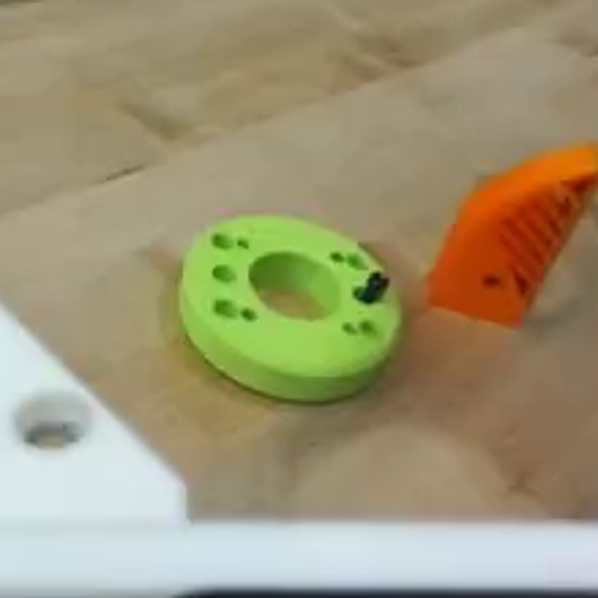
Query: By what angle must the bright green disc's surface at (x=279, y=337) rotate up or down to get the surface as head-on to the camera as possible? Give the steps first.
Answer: Normal (right, down, forward): (0.27, -0.69, -0.67)
Result: turn it 43 deg down
